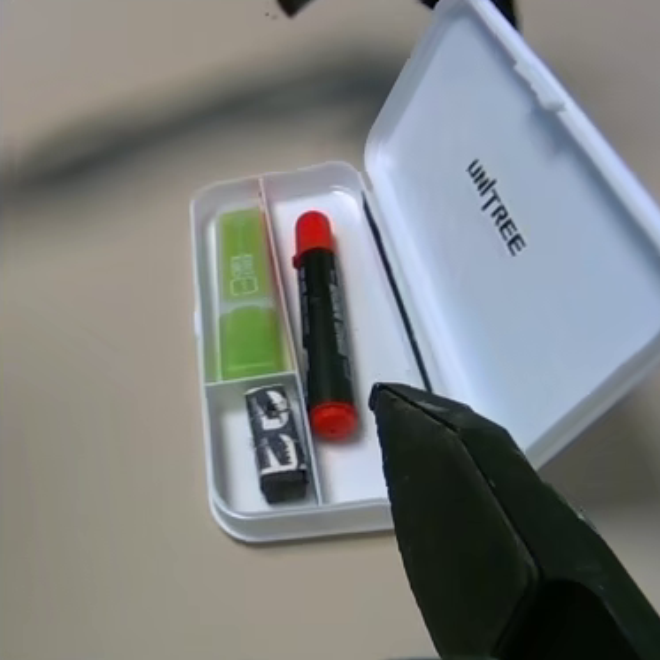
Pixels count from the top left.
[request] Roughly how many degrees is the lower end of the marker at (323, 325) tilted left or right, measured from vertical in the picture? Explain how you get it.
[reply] Ends: lower (335, 439); upper (311, 210)
Result: Right by 6 degrees.
